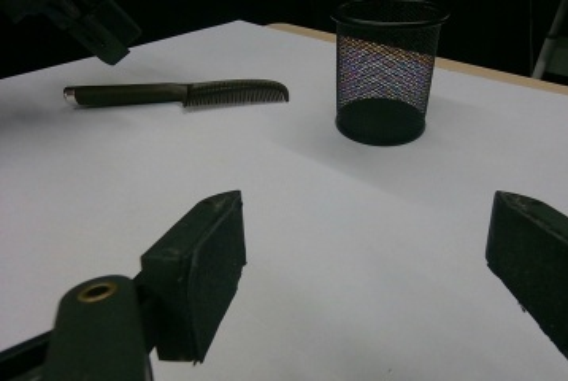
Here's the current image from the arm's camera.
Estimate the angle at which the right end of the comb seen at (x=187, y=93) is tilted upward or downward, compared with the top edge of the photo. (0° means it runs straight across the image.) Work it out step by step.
Ends: right (x=287, y=90); left (x=64, y=97)
Result: Up by 2°.
